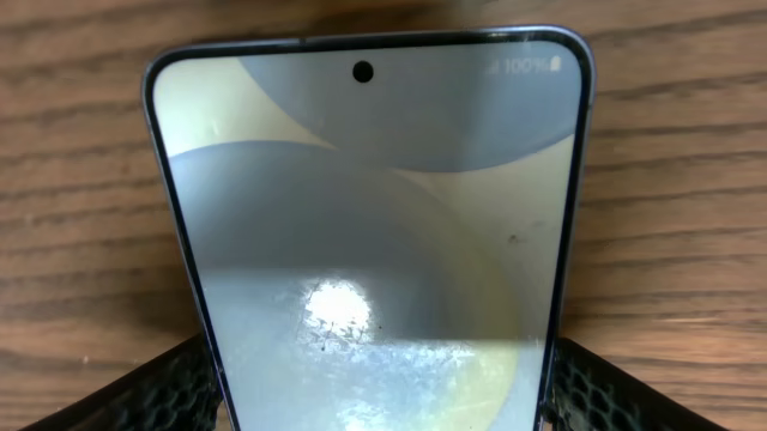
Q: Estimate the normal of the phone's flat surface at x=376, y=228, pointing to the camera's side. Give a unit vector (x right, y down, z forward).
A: [-0.01, 0.36, -0.93]
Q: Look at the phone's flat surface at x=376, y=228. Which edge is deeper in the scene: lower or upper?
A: the lower edge
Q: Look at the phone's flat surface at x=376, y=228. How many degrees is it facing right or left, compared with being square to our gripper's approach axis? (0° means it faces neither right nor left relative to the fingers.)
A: 0 degrees
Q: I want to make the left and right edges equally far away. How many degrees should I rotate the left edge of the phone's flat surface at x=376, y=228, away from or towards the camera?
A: turn it towards the camera by 2 degrees
